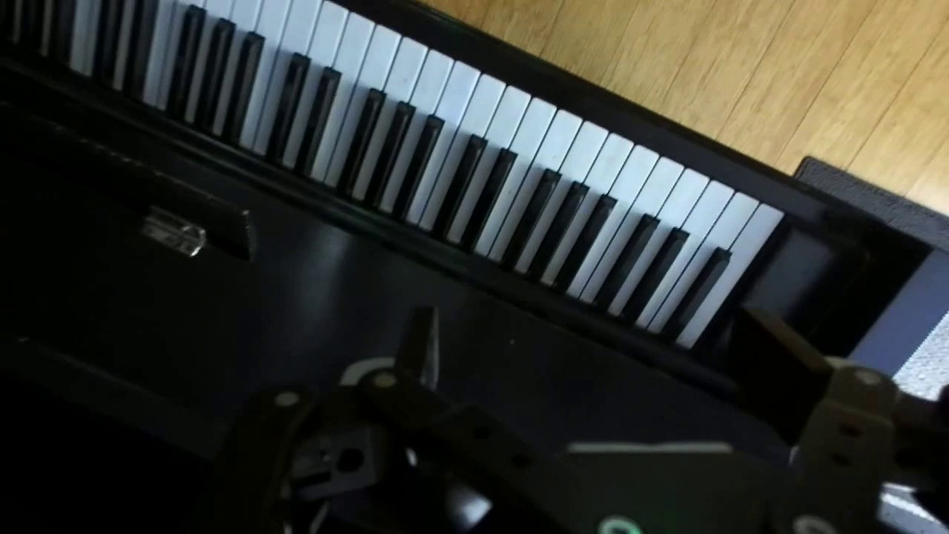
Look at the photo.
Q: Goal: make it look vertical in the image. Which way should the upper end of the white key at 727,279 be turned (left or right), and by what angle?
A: Turn it 33° left
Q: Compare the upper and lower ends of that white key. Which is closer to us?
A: The upper end
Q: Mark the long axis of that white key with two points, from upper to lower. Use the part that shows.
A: 773,208 and 683,347
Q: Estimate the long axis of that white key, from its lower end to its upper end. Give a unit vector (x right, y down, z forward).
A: [0.38, -0.85, -0.36]
